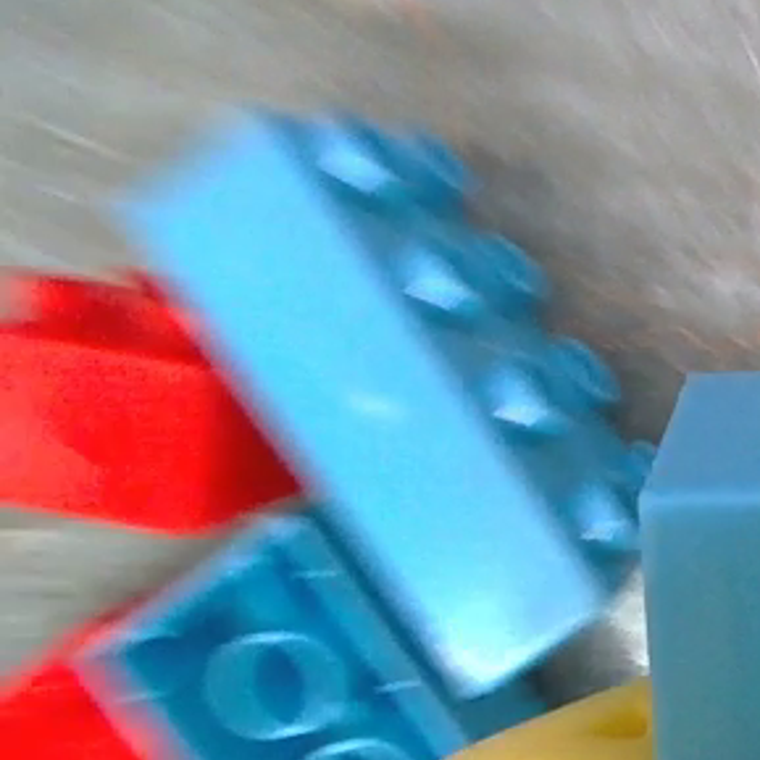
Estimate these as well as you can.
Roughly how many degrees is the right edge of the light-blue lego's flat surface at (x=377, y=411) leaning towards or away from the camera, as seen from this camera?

Towards the camera by 28 deg

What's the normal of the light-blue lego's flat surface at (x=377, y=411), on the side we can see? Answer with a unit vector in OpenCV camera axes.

(-0.47, 0.13, -0.88)

